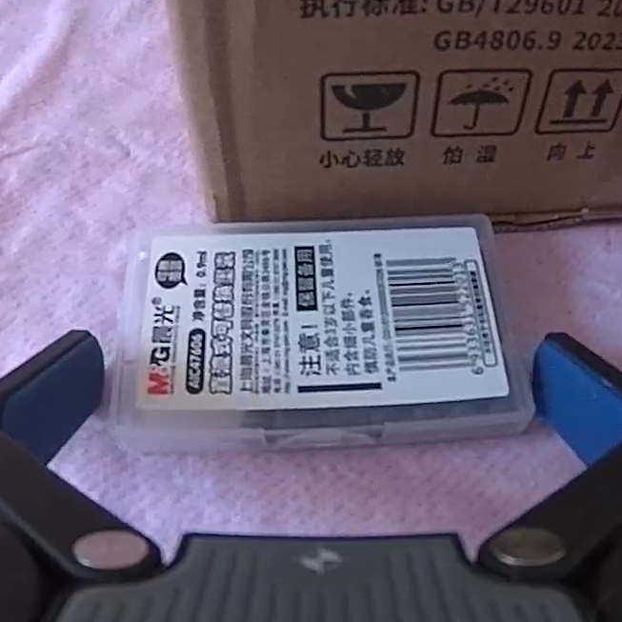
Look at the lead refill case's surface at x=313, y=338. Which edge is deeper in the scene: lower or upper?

The upper edge.

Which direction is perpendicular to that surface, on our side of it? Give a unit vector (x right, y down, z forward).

(-0.01, -0.51, -0.86)

